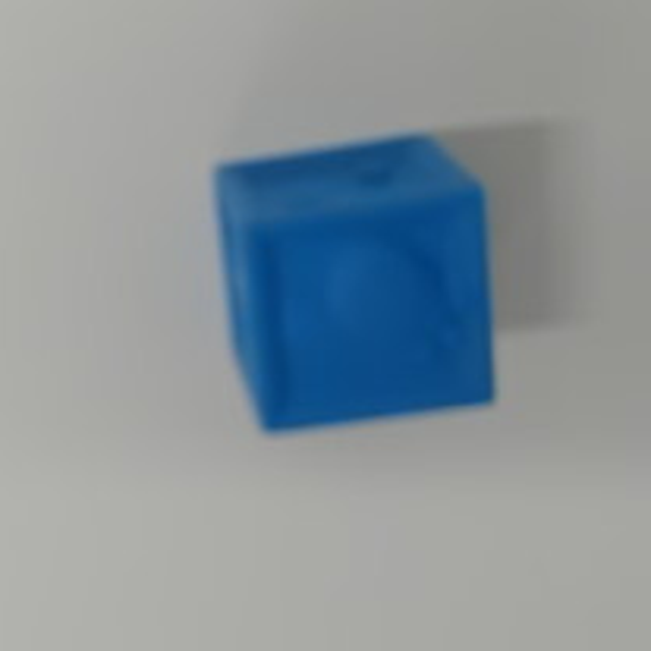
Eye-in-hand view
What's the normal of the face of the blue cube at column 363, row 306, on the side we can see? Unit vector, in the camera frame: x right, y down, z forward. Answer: (0.16, 0.30, -0.94)
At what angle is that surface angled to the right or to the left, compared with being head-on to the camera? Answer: to the right by 11 degrees
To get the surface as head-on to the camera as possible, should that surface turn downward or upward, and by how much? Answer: turn it upward by 17 degrees
